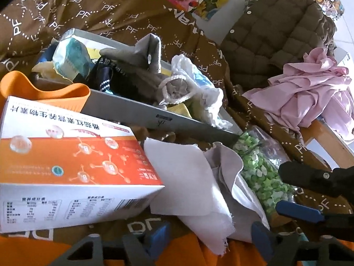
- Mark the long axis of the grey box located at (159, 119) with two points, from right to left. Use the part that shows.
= (235, 142) and (83, 102)
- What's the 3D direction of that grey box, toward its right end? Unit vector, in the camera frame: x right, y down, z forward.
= (0.81, 0.21, 0.56)
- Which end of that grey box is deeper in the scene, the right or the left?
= right
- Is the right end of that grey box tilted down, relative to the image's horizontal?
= yes
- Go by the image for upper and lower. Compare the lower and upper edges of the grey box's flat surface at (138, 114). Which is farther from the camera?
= lower
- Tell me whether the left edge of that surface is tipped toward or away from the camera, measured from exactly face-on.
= toward
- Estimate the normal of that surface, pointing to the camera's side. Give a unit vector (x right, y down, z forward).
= (0.29, 0.71, -0.64)
